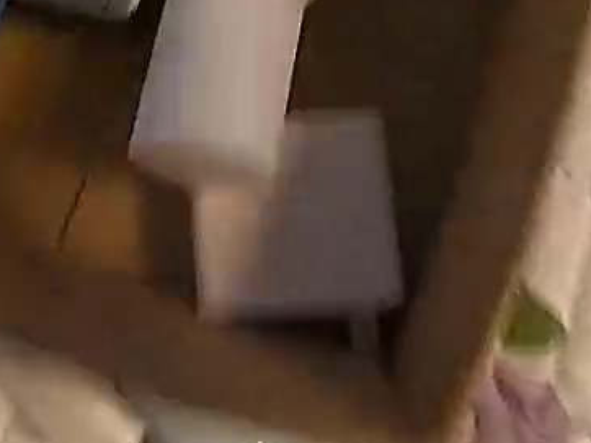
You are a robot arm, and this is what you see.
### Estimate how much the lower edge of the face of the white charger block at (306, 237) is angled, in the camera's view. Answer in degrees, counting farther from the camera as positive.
1

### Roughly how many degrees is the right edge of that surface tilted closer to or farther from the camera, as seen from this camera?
6 degrees farther

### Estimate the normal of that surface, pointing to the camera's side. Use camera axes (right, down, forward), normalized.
(0.10, -0.01, -1.00)

